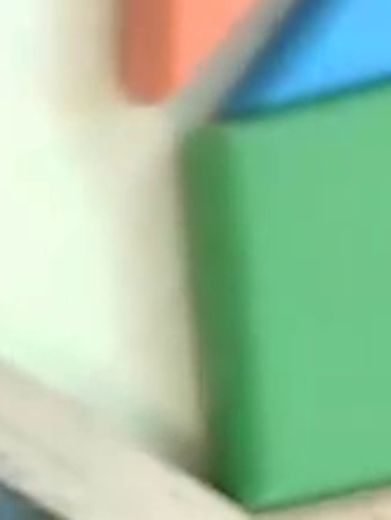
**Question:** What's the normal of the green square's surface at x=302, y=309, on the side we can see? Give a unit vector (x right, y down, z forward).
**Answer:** (0.39, 0.11, -0.91)

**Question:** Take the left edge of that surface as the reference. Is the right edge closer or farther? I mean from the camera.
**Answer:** Farther

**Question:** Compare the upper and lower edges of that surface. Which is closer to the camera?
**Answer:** Upper

